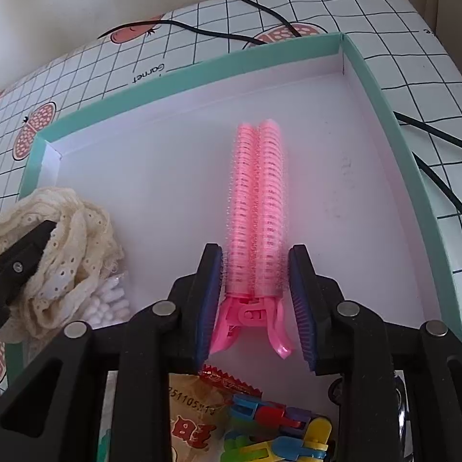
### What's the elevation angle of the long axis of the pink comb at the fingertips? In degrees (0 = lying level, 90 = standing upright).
3°.

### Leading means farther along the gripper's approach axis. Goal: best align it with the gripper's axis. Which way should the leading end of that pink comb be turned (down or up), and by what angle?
Turn it 51° down.

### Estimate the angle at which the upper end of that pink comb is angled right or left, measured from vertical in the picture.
2° right.

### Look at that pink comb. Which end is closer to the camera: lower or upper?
Lower.

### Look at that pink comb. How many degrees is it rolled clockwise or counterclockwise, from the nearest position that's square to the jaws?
3° clockwise.

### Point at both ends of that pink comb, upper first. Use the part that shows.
column 258, row 119 and column 249, row 357

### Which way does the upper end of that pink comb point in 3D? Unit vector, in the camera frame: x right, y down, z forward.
(0.06, -0.97, 0.23)

